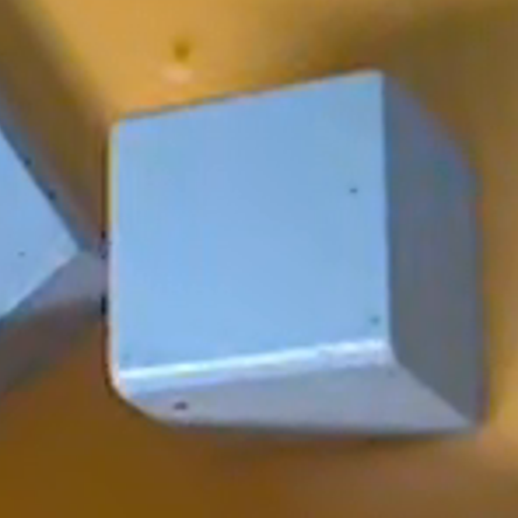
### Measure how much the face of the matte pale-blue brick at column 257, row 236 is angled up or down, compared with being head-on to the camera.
15 degrees up

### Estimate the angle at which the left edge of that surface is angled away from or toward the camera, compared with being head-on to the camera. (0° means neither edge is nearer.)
17 degrees away

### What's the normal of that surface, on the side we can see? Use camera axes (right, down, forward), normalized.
x=-0.29, y=-0.24, z=-0.93

